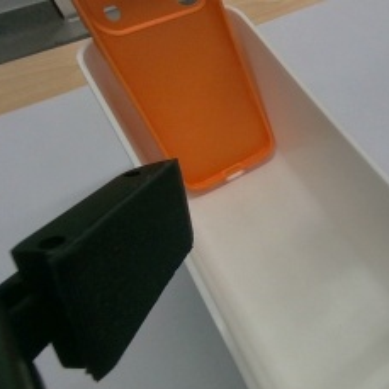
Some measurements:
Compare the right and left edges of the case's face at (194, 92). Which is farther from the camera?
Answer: right
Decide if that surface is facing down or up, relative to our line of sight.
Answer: down
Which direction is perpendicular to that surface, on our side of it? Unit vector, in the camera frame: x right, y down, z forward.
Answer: (0.19, 0.39, -0.90)
